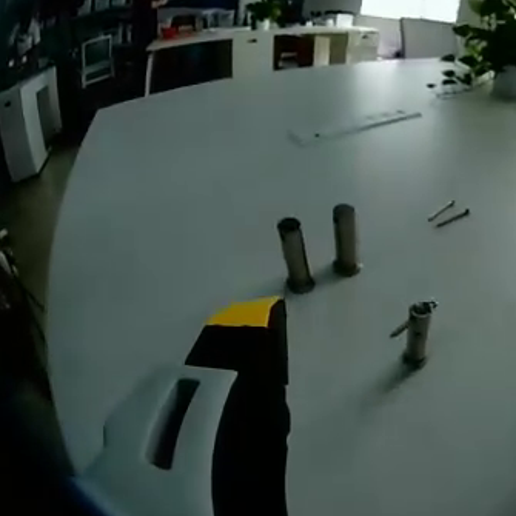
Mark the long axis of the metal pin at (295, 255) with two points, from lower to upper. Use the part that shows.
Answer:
(303, 292) and (287, 218)
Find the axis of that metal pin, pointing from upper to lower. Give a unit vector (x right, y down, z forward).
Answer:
(0.20, 0.74, 0.64)
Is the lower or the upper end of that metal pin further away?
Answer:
the lower end
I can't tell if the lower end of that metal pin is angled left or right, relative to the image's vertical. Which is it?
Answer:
right
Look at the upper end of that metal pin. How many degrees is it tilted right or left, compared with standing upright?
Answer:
1° left
